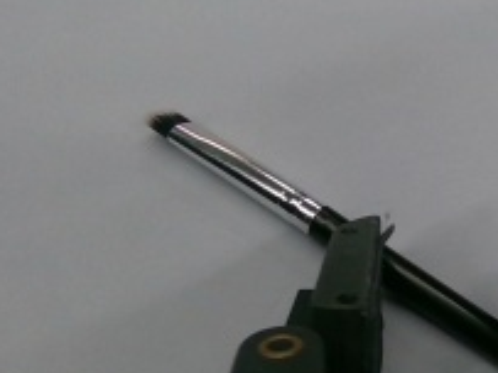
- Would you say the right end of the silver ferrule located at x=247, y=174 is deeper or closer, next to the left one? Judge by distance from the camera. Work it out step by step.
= Ends: right x=314, y=218; left x=173, y=126
Axis, left to right (right, down, forward): [0.75, 0.50, -0.43]
Result: Closer
